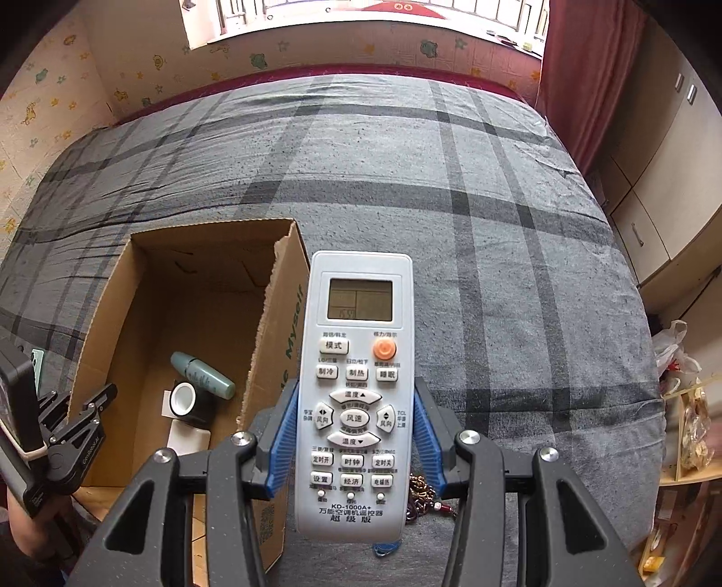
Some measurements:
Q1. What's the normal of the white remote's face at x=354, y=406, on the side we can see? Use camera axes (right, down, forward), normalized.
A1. (0.00, -0.36, -0.93)

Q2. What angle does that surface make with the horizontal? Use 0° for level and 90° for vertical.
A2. 8 deg

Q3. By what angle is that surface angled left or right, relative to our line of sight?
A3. 1 deg left

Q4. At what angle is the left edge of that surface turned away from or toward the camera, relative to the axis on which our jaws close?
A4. 1 deg away from the camera

